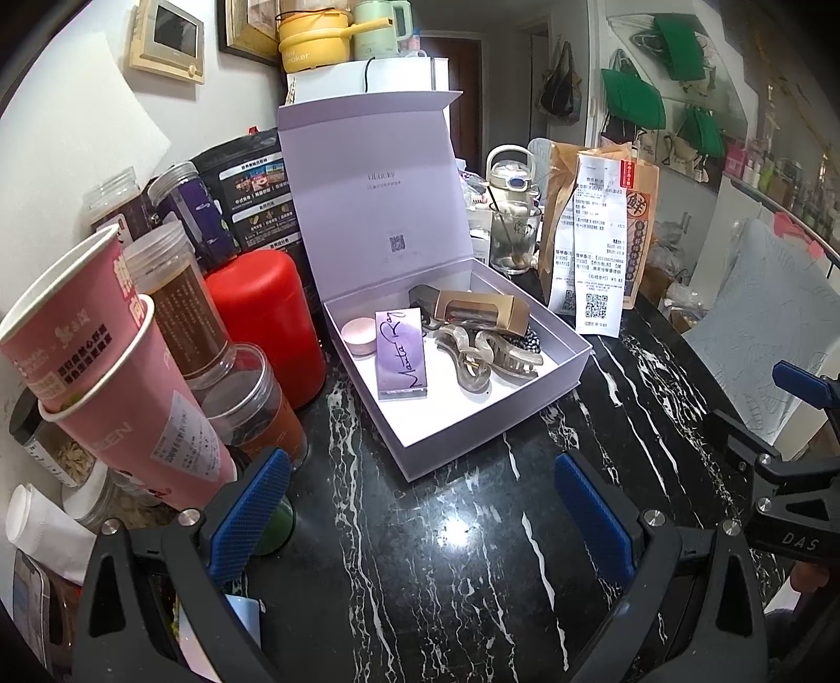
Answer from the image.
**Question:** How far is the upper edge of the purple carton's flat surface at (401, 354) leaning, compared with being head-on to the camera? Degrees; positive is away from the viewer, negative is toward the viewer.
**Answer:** 17

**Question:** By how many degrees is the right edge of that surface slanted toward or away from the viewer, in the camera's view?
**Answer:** 4° toward

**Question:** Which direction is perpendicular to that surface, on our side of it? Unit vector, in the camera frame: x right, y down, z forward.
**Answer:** [0.00, -0.33, -0.94]

